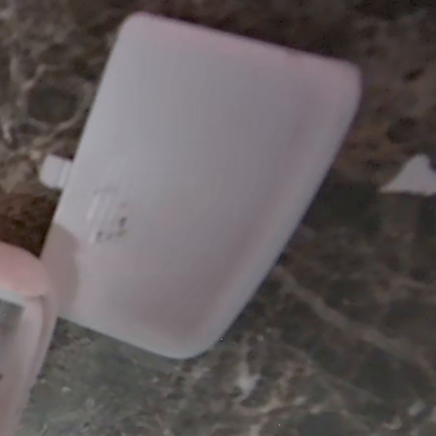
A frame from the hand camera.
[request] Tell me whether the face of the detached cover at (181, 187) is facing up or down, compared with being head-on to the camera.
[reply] down
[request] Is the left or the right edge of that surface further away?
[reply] right
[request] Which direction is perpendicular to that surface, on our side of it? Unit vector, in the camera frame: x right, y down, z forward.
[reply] (0.24, 0.33, -0.91)
